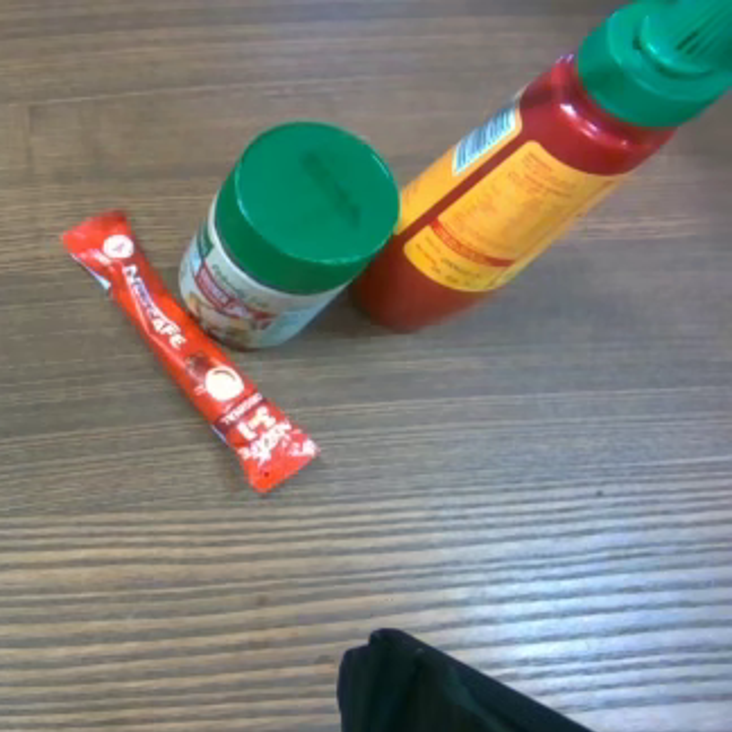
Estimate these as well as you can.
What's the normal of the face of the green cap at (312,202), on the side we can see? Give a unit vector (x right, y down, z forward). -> [0.41, -0.32, -0.86]
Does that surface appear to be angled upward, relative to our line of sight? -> yes
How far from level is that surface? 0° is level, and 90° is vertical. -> 4°
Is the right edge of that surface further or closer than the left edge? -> further
